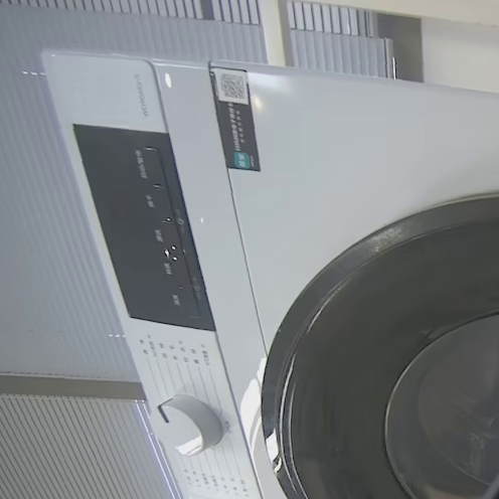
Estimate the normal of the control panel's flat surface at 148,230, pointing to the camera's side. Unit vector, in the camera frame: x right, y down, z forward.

x=-0.57, y=0.23, z=-0.79

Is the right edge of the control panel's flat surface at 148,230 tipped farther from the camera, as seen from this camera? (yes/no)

no

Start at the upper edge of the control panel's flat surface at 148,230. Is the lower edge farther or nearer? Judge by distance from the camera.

farther

